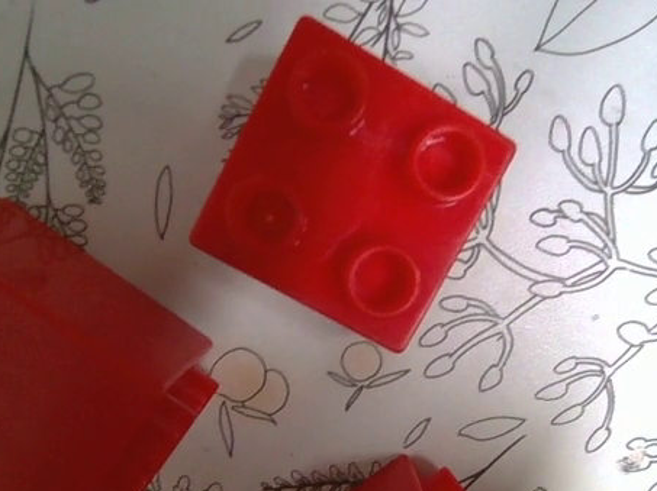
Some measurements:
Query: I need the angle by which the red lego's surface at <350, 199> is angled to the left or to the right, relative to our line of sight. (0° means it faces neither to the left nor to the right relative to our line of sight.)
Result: 3° to the right
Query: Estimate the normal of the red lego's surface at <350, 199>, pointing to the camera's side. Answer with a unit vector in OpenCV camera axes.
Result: (0.01, 0.02, -1.00)
